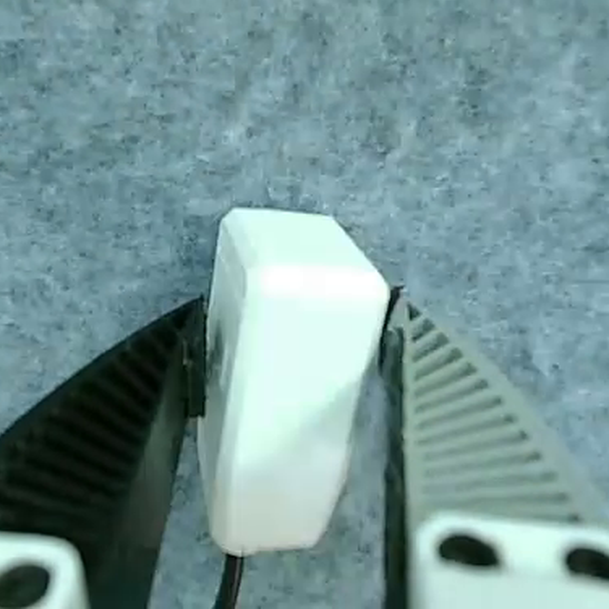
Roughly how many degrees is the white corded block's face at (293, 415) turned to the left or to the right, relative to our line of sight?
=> Right by 13°.
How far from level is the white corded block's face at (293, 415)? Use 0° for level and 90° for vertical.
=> 7°.
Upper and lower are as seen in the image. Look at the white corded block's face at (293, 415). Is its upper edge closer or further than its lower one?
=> Closer.
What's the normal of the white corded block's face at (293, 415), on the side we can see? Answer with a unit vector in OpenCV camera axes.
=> (0.19, 0.49, -0.85)
